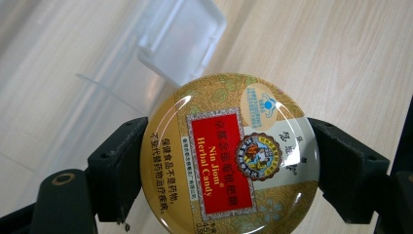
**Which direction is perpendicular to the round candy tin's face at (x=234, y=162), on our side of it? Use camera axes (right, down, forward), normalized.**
[-0.01, -0.09, -1.00]

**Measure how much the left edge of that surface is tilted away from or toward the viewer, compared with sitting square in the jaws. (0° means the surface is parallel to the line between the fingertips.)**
1° away from the viewer.

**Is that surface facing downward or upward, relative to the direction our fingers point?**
Upward.

